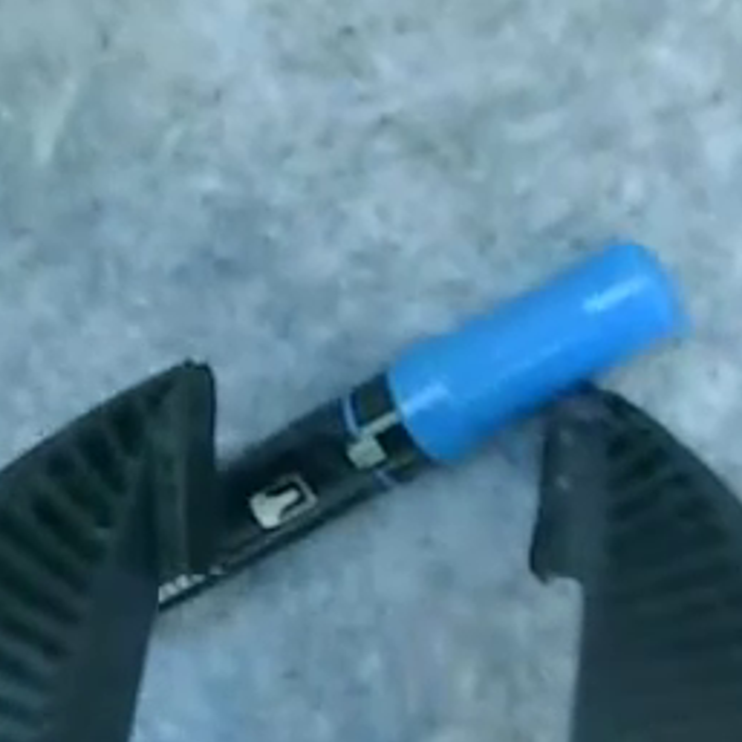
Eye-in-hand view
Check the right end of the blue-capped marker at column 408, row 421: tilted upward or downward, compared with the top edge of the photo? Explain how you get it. Ends: right column 666, row 275; left column 146, row 571
Result: Up
